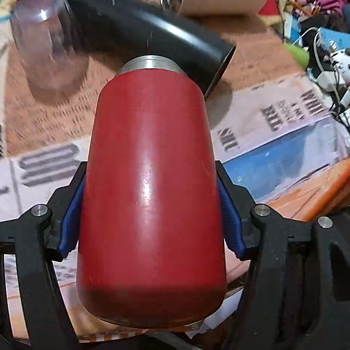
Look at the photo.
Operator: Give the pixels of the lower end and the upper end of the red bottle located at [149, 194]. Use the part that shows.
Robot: [138, 327] and [159, 56]
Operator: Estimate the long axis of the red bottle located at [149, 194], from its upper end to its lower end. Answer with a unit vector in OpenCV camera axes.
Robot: x=-0.02, y=0.94, z=-0.35
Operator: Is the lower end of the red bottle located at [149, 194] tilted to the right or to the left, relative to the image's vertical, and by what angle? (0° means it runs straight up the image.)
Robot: 4 degrees left
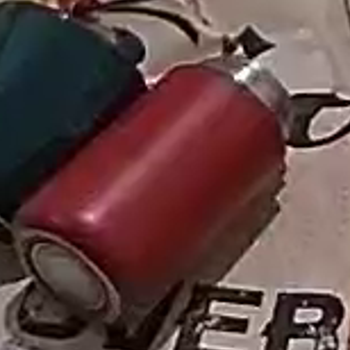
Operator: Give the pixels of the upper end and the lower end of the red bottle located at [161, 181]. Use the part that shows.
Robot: [274, 64] and [47, 294]
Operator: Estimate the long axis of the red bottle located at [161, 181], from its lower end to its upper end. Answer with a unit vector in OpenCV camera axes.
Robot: x=0.57, y=-0.62, z=0.54
